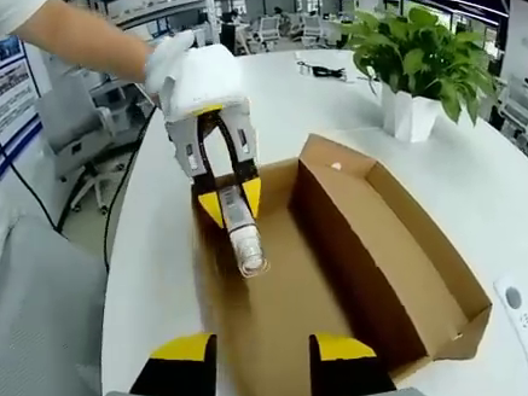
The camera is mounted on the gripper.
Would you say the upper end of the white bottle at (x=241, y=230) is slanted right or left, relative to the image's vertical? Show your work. Ends: upper (x=226, y=187); lower (x=257, y=274)
Result: left
